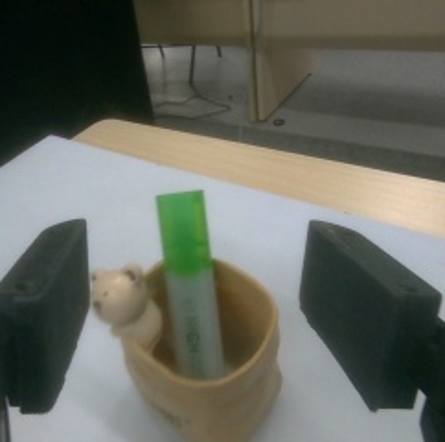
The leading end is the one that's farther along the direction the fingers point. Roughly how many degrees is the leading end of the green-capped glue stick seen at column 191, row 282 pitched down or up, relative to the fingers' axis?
74 degrees up

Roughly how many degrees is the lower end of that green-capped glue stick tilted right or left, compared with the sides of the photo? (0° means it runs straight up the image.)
7 degrees right

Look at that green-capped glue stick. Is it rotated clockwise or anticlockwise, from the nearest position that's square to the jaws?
anticlockwise

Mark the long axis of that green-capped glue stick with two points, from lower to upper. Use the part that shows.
column 203, row 379 and column 179, row 192

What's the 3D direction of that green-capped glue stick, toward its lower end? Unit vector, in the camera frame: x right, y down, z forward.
[0.12, 0.99, 0.06]

